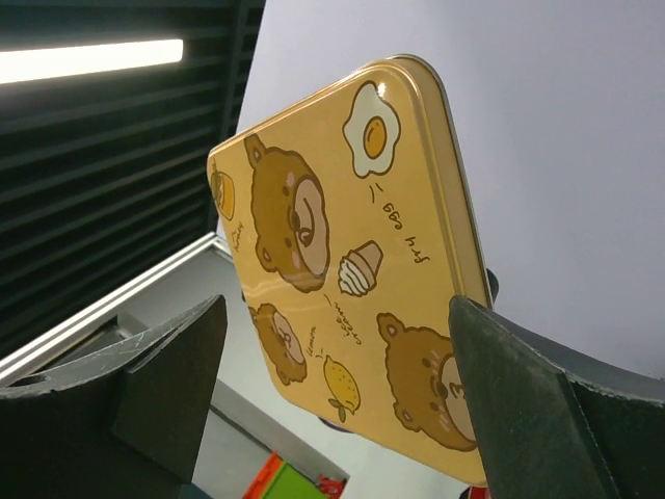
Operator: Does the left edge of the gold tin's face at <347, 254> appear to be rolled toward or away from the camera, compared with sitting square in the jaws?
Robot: away
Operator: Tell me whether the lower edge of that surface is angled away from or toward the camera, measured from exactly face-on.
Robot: away
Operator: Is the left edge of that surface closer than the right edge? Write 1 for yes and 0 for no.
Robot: 0
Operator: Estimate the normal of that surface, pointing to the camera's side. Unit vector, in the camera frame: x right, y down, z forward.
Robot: x=-0.73, y=0.30, z=-0.62
